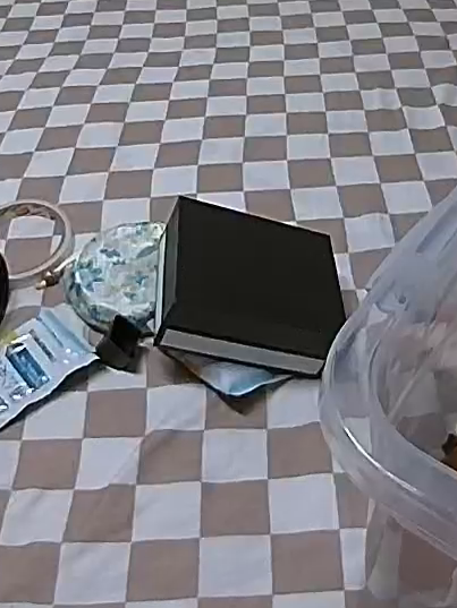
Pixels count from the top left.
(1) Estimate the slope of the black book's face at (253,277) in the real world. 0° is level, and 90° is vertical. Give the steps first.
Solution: Normal (right, down, forward): [0.29, -0.54, -0.79]
Up: [-0.03, -0.66, -0.75]
Result: 20°
